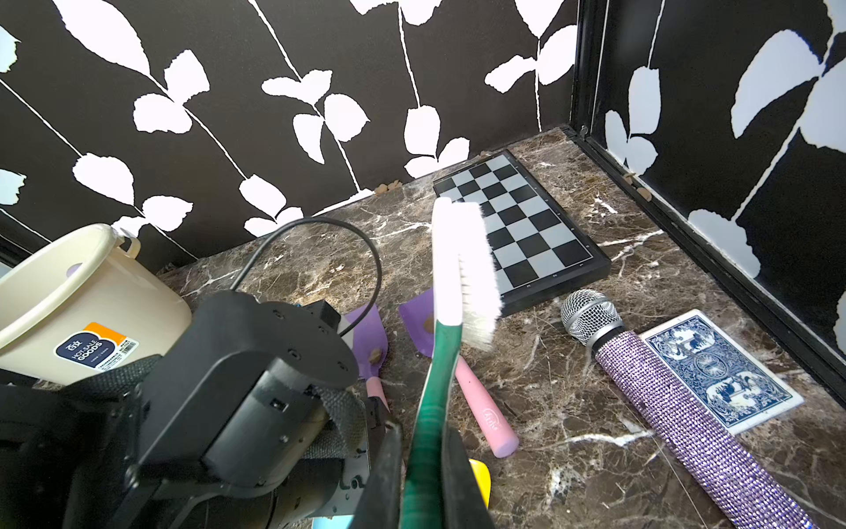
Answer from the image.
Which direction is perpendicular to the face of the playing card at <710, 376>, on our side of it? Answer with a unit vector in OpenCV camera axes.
x=-0.30, y=-0.63, z=-0.72
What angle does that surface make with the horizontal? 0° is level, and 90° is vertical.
2 degrees
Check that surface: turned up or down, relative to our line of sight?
up
